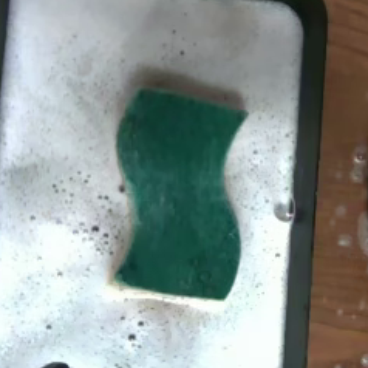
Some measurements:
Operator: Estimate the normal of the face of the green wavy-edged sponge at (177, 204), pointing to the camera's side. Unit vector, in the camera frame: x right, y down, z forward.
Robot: x=0.02, y=-0.06, z=-1.00
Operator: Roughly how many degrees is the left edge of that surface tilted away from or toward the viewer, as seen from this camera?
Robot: 0°
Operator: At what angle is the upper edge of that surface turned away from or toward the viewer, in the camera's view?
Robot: 1° away
